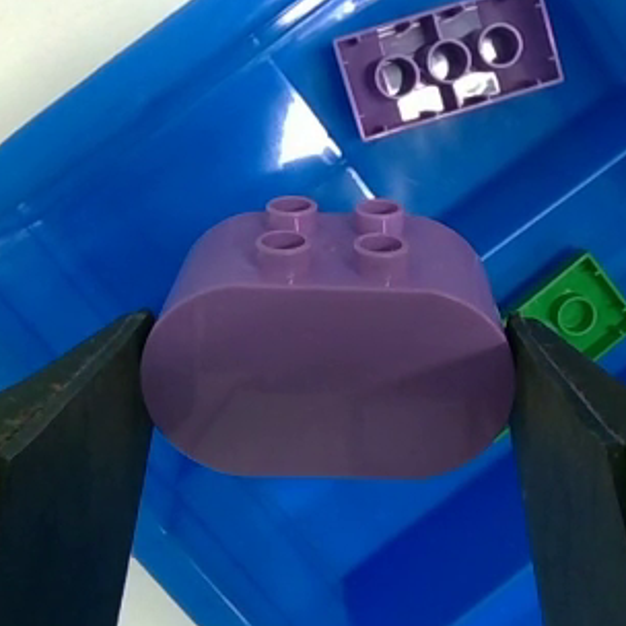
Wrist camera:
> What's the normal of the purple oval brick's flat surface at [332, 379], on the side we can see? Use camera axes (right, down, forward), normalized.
x=-0.06, y=0.45, z=-0.89
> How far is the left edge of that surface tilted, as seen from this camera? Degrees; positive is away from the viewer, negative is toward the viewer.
3
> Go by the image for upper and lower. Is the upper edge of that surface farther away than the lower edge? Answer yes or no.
no
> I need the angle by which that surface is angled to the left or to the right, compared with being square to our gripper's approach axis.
left by 1 deg
